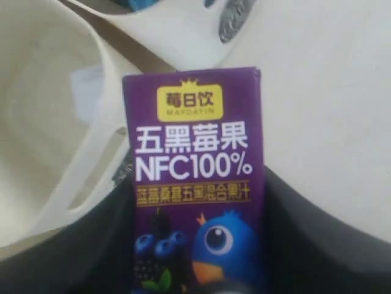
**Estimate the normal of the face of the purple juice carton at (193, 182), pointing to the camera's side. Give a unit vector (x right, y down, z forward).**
[-0.01, -0.03, -1.00]

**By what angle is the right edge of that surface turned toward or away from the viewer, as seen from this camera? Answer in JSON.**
{"direction": "toward", "degrees": 1}

